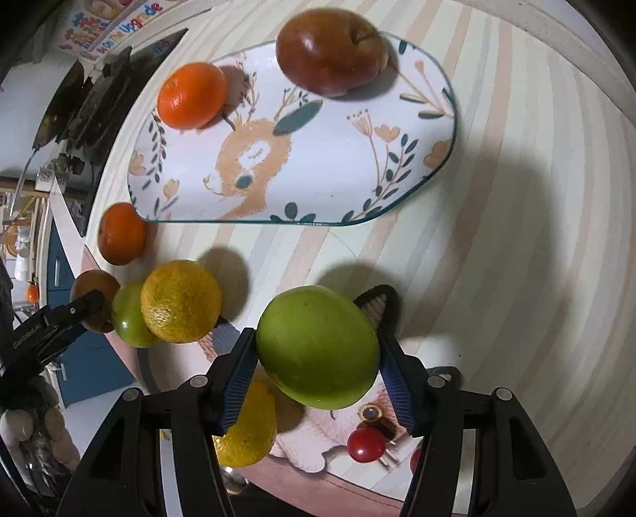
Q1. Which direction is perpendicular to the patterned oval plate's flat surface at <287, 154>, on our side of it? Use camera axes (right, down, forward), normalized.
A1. (-0.29, -0.09, -0.95)

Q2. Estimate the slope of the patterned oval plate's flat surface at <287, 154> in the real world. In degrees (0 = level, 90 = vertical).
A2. 3°.

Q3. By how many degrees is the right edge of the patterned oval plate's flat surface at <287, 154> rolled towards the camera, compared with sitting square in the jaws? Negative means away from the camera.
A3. 17

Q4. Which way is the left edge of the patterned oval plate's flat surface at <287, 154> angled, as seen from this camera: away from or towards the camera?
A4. Away.

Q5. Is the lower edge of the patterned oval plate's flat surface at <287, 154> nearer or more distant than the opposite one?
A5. Nearer.

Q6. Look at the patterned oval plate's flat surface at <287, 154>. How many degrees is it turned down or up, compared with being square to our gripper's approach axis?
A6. 17° up.

